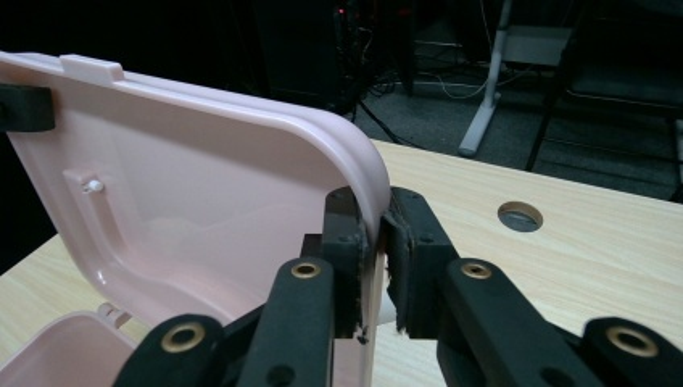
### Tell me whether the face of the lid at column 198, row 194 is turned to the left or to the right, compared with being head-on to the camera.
Left

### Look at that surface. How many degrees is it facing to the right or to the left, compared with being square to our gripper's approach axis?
27° left

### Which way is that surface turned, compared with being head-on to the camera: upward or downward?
Down

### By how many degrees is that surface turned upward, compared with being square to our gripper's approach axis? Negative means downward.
-7

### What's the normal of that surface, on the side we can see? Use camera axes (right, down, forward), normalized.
(-0.44, 0.36, -0.82)

